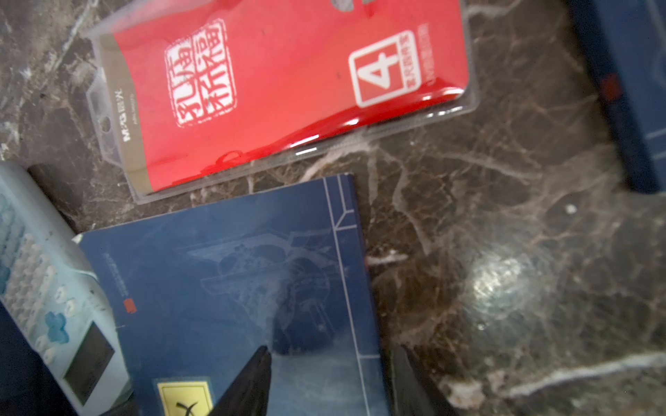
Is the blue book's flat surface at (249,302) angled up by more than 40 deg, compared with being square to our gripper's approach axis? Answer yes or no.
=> No
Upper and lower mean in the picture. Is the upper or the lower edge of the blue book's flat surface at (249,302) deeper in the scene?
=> The lower edge
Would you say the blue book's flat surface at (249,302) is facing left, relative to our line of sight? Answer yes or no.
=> Yes
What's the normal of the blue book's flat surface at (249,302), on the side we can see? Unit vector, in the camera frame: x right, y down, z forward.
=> [-0.19, 0.13, -0.97]
